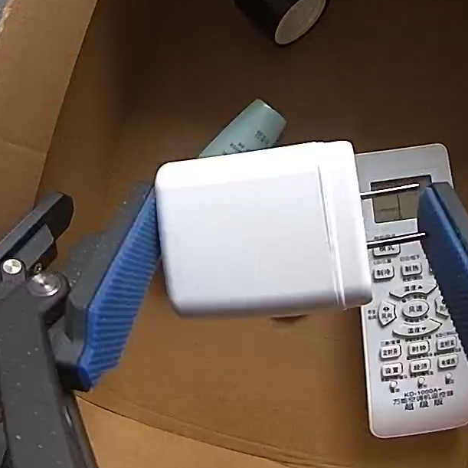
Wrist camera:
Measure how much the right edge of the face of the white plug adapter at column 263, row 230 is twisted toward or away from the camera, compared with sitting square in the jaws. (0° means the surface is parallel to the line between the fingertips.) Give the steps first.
Normal (right, down, forward): (-0.24, 0.01, -0.97)
Line between the fingertips: (0.99, 0.02, -0.12)
Result: toward by 7 degrees
